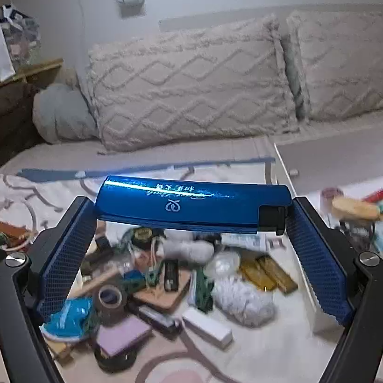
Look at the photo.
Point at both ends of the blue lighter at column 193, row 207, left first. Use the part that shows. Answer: column 94, row 199 and column 292, row 209
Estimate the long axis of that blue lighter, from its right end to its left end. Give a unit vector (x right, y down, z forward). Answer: x=-0.99, y=-0.05, z=0.11
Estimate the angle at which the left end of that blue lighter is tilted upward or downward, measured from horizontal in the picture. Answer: Up by 3°
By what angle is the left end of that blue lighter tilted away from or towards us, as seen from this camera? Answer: Away by 6°
